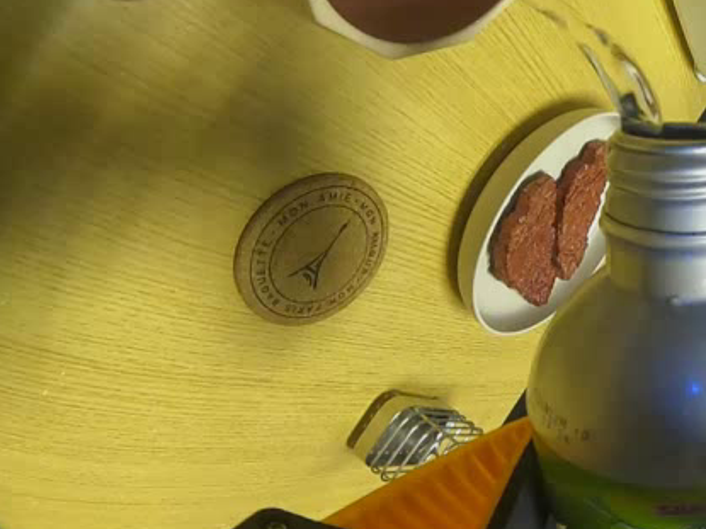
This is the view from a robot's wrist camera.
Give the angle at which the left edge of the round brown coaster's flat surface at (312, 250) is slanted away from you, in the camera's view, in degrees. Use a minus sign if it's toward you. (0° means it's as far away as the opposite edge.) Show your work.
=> Normal (right, down, forward): x=0.57, y=0.44, z=-0.69
Result: -35
